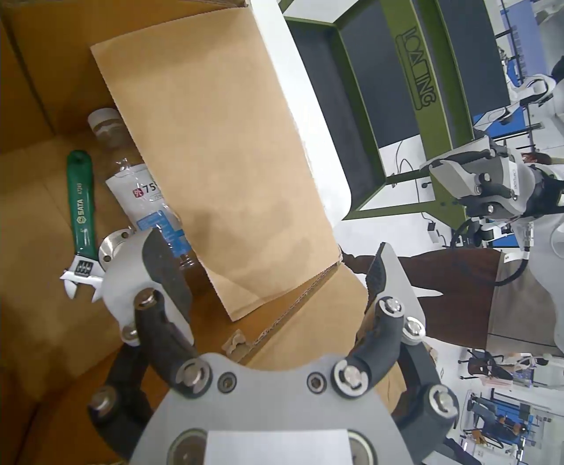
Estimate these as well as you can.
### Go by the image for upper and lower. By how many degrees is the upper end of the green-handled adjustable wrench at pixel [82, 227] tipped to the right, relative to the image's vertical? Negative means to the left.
-3

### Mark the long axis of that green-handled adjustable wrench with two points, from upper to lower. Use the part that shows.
[80, 150] and [87, 302]

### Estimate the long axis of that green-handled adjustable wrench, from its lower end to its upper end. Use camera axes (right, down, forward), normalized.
x=-0.04, y=-1.00, z=-0.01

